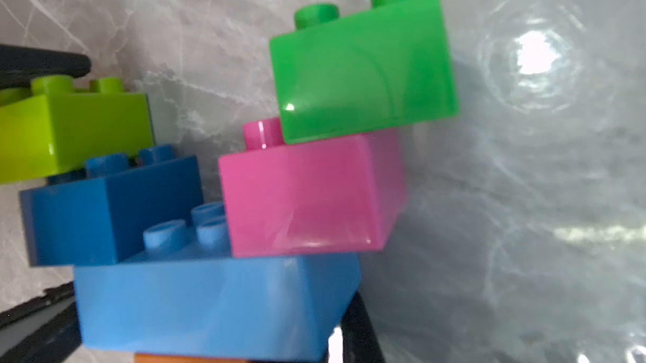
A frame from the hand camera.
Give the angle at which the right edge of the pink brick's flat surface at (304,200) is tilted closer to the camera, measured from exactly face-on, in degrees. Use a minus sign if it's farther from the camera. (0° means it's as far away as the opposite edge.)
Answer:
24
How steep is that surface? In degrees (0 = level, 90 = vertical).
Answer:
1°.
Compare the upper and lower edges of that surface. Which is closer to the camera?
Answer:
The upper edge.
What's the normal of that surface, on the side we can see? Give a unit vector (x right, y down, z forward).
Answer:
(-0.34, 0.21, -0.92)
